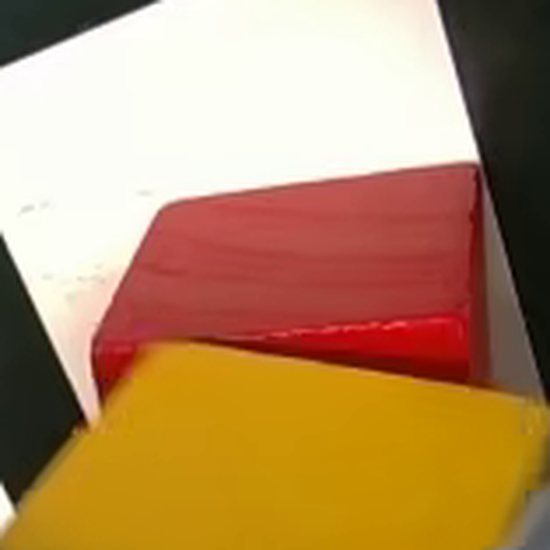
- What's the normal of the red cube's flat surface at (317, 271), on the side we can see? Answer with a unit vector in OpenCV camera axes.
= [-0.12, -0.90, -0.42]
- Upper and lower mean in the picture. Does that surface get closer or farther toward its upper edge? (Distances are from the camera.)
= Farther.
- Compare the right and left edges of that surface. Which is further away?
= Left.
